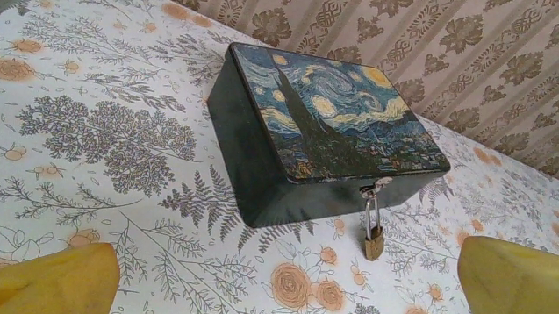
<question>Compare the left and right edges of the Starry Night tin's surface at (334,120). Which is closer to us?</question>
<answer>left</answer>
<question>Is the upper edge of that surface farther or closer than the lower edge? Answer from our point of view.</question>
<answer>farther</answer>
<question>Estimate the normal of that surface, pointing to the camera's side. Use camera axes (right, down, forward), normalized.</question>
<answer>x=0.43, y=-0.58, z=-0.69</answer>
